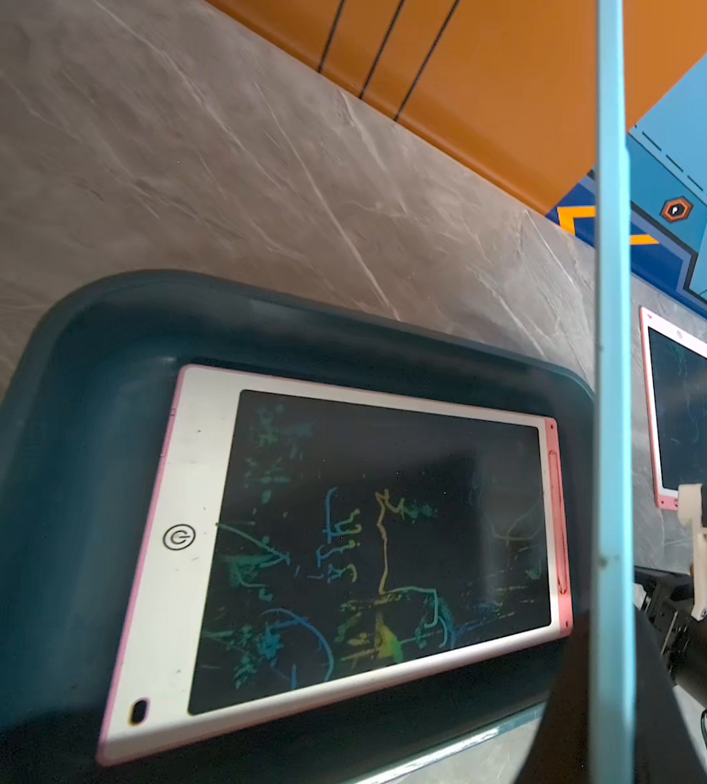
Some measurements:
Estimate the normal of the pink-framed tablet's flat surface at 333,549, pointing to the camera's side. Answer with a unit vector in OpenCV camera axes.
(0.26, -0.31, -0.92)

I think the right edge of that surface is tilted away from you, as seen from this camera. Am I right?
yes

